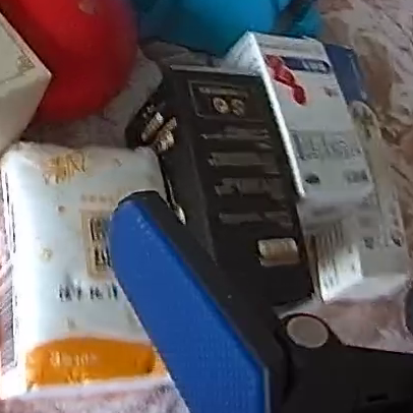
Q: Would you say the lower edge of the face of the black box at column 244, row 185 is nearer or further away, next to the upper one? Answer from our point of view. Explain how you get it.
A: Normal (right, down, forward): [0.51, -0.40, -0.76]
Result: Nearer.
